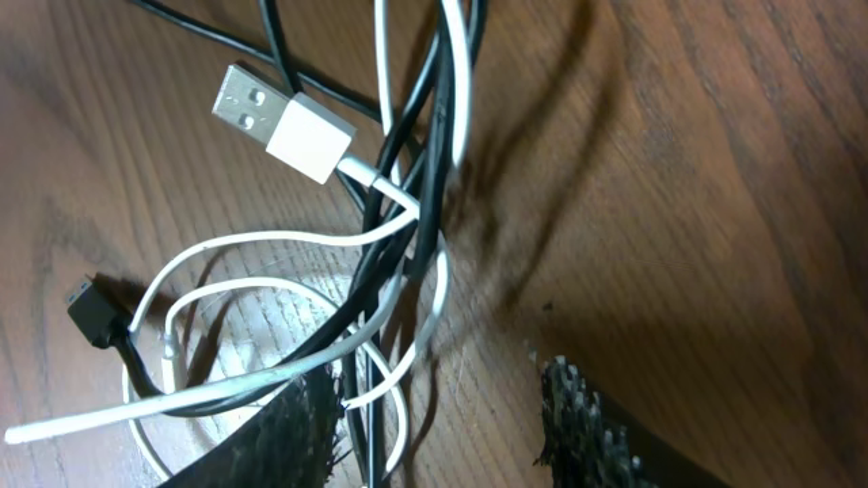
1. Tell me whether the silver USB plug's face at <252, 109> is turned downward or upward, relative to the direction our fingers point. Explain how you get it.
Normal (right, down, forward): (0.15, 0.60, -0.79)
Fingers: (0.00, -0.42, 0.91)
Result: Down.
